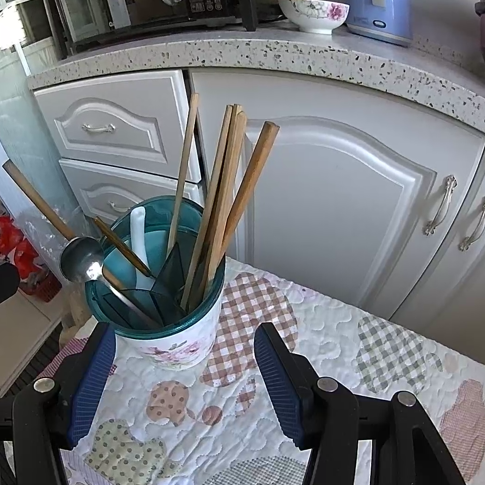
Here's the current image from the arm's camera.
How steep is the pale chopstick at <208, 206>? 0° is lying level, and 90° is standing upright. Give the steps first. Ends: lower <183, 308>; upper <231, 105>
Axis, upper to lower (right, down, forward): [-0.28, 0.79, 0.54]
Up: [-0.01, -0.69, -0.73]
Result: 69°.
